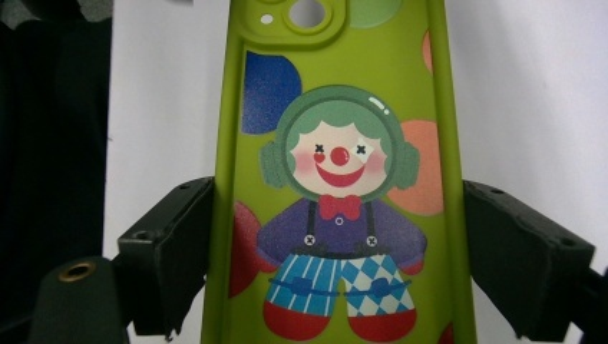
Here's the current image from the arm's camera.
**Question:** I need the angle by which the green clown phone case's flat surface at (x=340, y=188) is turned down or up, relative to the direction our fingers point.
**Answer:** Up by 32°.

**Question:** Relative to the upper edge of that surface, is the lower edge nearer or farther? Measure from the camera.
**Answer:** Nearer.

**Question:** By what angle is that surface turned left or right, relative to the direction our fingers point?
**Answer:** Left by 1°.

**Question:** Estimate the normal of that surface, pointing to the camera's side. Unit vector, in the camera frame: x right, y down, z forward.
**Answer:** [0.00, -0.23, -0.97]

